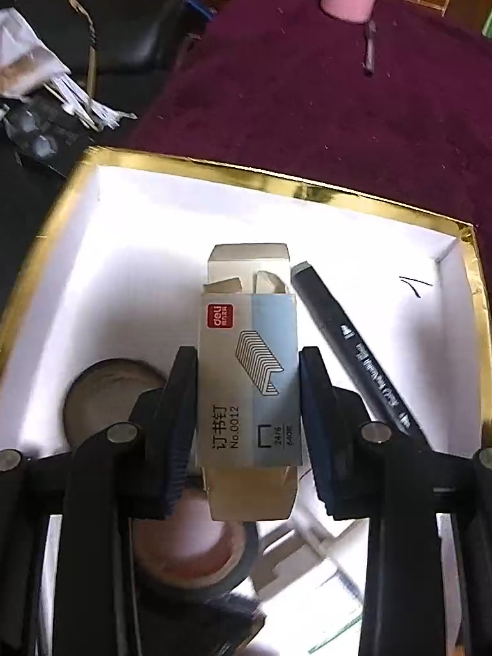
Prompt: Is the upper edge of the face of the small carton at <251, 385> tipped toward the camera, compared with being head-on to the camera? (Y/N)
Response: N

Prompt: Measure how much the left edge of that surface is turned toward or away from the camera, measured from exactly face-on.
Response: 1° toward

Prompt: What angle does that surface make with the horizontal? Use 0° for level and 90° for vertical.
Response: 6°

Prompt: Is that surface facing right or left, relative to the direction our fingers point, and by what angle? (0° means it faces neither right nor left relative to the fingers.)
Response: 0°

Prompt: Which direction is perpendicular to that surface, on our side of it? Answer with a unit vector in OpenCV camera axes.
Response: [0.01, -0.30, -0.95]

